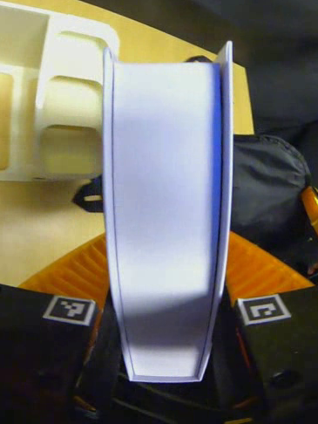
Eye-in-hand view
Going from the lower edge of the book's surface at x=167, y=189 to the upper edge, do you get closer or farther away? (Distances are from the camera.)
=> closer
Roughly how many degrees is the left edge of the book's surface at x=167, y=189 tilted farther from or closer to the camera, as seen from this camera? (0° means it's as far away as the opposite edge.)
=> closer to the camera by 3°
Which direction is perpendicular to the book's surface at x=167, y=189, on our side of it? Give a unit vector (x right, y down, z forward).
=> [0.02, 0.31, -0.95]
